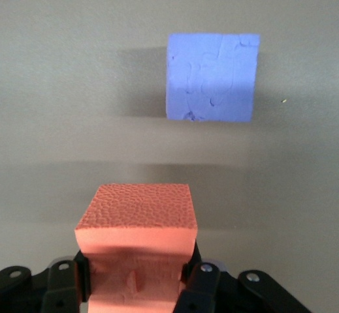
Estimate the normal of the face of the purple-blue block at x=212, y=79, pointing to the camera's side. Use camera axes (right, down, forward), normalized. x=0.01, y=0.25, z=-0.97
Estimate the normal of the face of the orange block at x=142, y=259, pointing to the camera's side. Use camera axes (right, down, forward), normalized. x=0.03, y=0.31, z=-0.95
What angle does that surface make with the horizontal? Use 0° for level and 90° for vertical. 3 degrees
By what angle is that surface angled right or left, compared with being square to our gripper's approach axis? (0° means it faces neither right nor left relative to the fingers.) 1 degree left
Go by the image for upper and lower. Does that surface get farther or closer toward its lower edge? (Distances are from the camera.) farther
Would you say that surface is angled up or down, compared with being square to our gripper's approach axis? down
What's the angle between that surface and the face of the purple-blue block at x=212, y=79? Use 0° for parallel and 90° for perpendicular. 4 degrees
